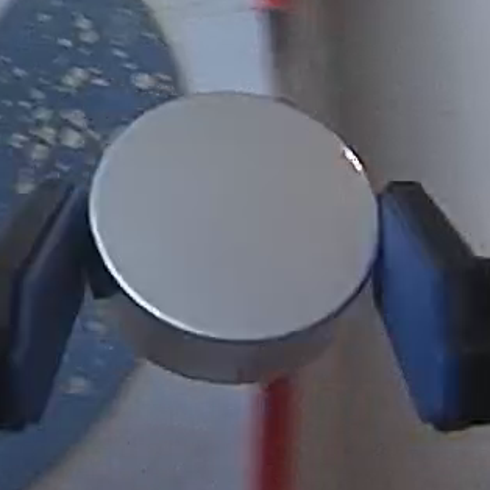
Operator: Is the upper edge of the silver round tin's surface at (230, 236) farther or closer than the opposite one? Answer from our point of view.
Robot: farther
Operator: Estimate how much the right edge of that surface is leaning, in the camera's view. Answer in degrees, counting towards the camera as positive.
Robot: -3
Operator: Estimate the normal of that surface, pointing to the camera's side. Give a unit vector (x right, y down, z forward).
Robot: (0.06, -0.40, -0.91)
